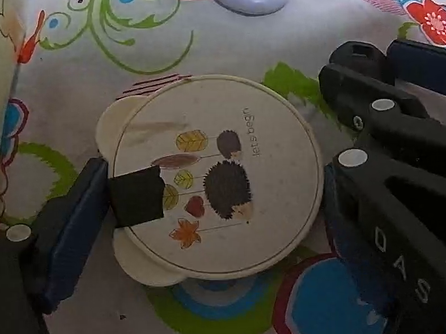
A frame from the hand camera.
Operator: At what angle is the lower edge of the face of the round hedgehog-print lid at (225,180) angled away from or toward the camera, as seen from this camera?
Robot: toward by 12 degrees
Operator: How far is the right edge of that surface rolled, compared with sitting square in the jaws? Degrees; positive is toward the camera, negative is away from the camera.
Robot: -1
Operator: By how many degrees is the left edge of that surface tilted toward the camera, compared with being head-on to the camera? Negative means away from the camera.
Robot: 4
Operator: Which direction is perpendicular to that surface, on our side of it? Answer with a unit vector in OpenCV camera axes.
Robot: [0.06, -0.25, -0.97]
